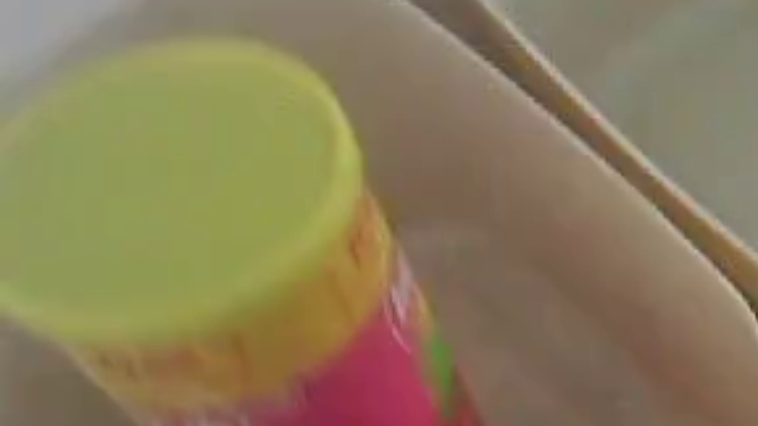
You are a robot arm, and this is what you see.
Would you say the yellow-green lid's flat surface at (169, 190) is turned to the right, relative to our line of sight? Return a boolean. false
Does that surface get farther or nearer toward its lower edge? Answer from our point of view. nearer
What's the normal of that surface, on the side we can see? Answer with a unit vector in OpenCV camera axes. [-0.32, -0.48, -0.81]
